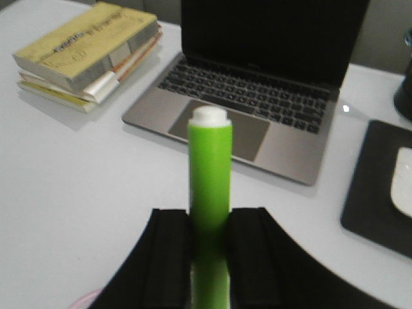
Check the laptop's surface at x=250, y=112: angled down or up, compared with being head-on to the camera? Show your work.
Normal (right, down, forward): x=-0.02, y=-0.63, z=-0.77
Result: up
